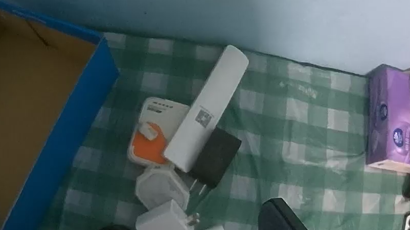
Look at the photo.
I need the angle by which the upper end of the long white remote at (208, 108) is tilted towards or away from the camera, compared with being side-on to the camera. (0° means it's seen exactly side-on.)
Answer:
26 degrees away.
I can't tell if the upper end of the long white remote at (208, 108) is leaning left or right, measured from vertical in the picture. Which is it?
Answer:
Right.
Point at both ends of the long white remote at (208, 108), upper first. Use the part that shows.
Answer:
(240, 50) and (174, 166)
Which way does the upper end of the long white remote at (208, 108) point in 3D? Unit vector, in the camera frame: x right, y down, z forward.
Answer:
x=0.46, y=-0.79, z=0.40
